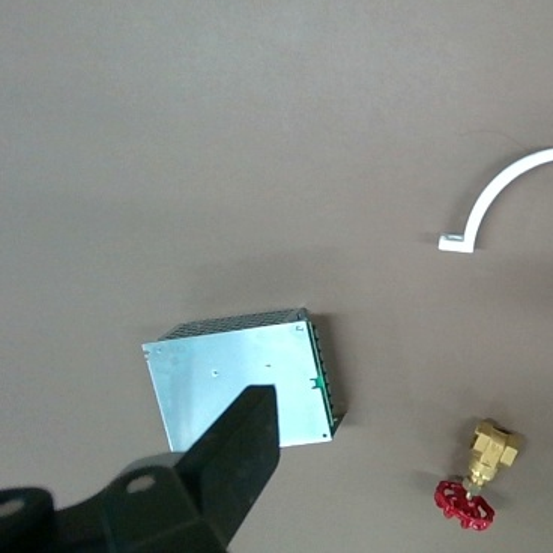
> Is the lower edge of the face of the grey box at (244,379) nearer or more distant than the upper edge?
more distant
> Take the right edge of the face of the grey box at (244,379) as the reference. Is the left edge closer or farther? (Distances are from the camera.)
farther
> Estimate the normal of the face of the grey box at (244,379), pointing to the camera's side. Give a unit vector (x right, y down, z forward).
[-0.34, 0.27, -0.90]
